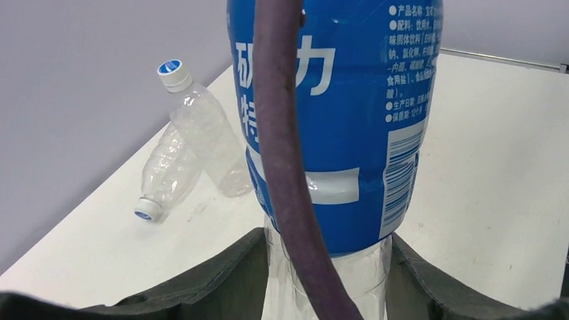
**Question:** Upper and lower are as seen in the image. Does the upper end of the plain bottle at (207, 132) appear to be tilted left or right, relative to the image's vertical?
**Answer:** left

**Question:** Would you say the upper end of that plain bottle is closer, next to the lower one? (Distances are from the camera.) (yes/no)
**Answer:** yes

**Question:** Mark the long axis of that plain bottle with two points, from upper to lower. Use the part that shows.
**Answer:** (167, 61) and (242, 194)

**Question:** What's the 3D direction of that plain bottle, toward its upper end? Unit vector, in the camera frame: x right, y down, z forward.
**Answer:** (-0.27, -0.71, -0.65)

